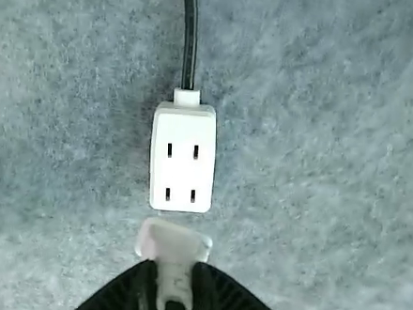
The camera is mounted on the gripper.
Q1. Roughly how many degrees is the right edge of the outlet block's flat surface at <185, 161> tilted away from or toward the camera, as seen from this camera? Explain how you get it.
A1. Normal (right, down, forward): x=0.09, y=0.22, z=-0.97
Result: 3° away from the camera.

